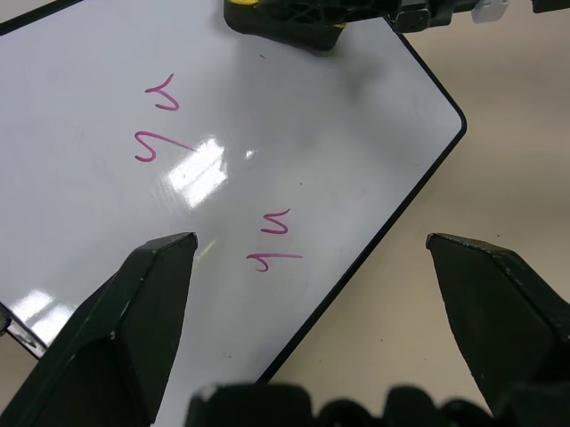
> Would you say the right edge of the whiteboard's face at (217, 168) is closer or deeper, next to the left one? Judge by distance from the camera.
deeper
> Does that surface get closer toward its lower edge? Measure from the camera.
yes
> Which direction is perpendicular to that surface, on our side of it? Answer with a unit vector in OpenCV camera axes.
x=0.34, y=-0.24, z=-0.91
